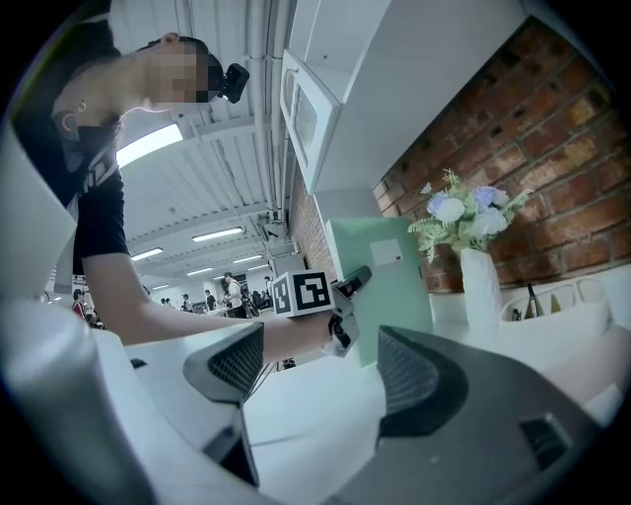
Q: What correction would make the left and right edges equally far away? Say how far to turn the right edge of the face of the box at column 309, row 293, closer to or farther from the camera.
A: Turn it closer to the camera by 16°.
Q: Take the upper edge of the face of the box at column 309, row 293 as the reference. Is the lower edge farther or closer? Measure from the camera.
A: Closer.
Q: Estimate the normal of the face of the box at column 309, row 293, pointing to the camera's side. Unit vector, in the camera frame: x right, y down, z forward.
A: (0.31, -0.40, -0.86)
